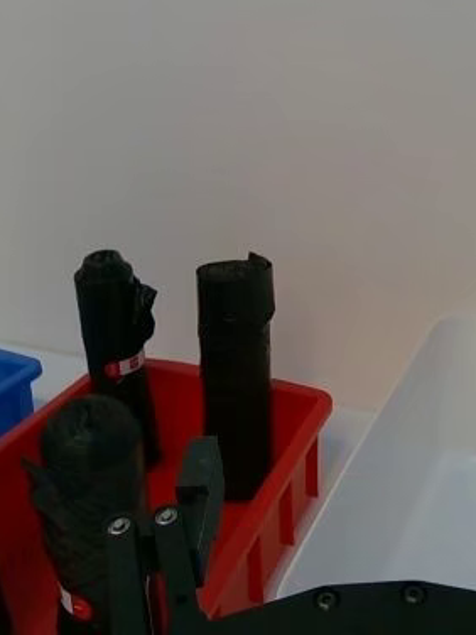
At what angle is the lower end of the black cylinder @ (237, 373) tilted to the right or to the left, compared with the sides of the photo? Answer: right by 2 deg
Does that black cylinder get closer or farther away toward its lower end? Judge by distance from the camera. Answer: farther away
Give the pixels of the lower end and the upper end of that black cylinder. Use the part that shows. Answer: (243, 499) and (233, 254)
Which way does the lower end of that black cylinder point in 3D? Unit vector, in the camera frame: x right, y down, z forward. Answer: x=0.04, y=0.92, z=0.40
